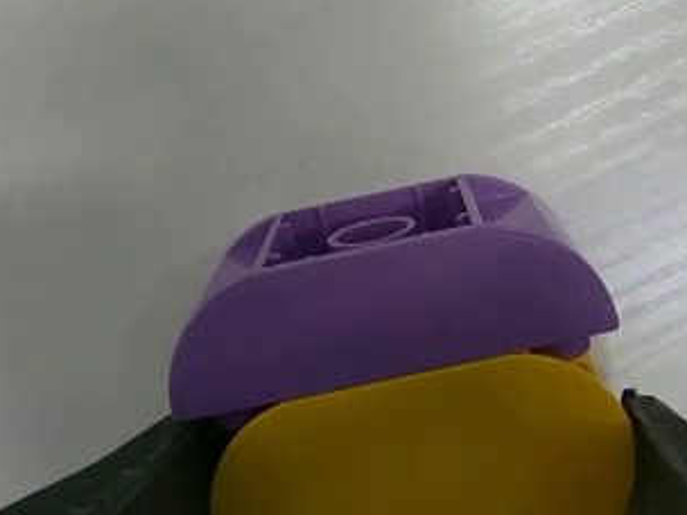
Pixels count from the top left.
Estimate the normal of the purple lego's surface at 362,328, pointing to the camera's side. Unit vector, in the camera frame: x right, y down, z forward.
[-0.07, 0.21, -0.97]
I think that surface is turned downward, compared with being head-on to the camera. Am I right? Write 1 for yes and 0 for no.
1
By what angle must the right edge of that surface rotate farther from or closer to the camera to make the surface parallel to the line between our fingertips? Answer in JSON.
{"turn": "closer", "degrees": 4}
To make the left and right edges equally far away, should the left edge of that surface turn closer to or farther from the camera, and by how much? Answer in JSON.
{"turn": "closer", "degrees": 3}
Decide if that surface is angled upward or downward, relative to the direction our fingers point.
up
